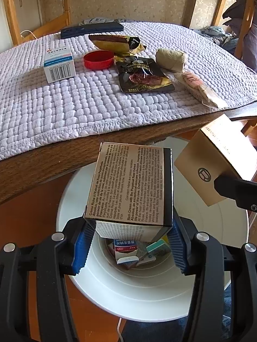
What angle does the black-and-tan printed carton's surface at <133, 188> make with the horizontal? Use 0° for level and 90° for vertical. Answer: 7 degrees
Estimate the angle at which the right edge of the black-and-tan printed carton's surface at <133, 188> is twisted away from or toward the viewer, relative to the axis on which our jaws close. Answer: 0 degrees
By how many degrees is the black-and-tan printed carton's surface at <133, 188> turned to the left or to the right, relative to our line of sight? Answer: Right by 3 degrees
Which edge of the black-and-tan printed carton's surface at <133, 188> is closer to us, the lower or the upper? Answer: Lower
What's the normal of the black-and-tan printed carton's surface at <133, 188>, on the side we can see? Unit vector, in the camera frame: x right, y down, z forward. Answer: [0.02, -0.54, -0.84]
